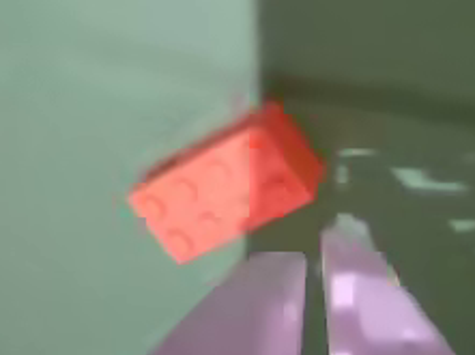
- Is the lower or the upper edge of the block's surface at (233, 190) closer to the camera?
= The upper edge.
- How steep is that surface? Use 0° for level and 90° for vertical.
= 2 degrees.
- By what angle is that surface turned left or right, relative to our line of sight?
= Left by 21 degrees.
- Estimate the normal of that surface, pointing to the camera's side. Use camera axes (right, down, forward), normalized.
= x=-0.30, y=0.46, z=-0.83
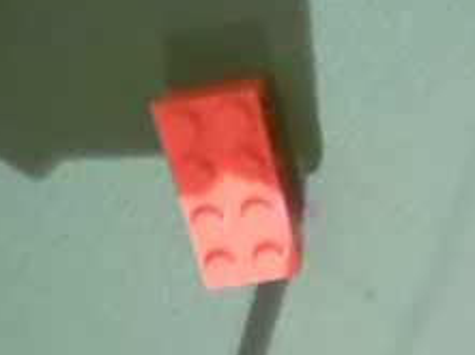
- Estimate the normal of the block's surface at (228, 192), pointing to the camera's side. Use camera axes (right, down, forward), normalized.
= x=-0.12, y=0.29, z=-0.95
